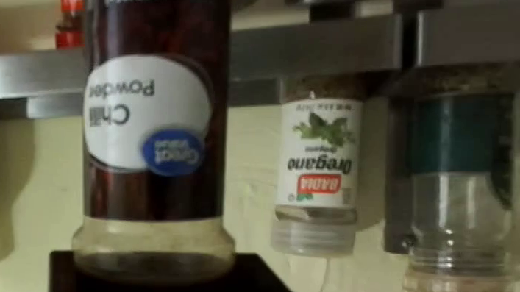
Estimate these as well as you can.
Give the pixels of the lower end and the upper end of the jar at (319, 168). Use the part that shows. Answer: (315, 256) and (323, 76)
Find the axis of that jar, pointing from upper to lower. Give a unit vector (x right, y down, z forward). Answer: [0.00, 1.00, -0.03]
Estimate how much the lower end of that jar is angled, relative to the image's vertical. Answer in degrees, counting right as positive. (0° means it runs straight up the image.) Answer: -3
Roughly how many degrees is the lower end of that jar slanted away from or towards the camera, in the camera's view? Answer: 0°
